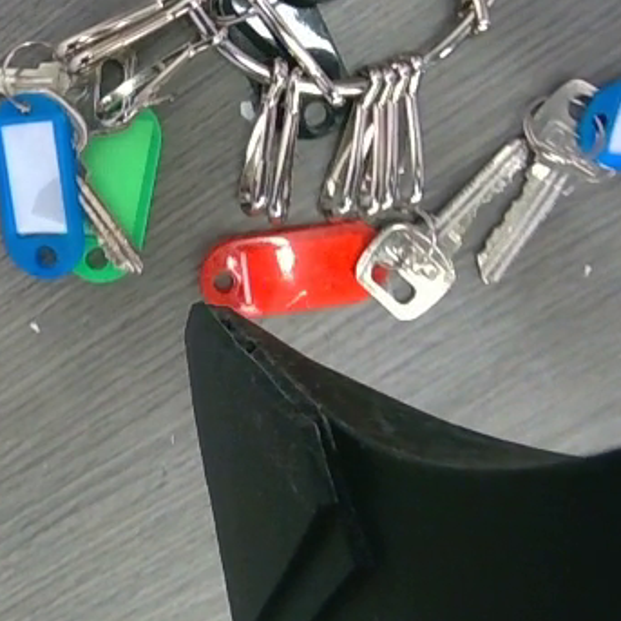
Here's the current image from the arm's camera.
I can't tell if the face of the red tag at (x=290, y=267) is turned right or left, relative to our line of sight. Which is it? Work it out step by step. Normal (right, down, forward): (0.24, 0.23, -0.94)
Result: Right
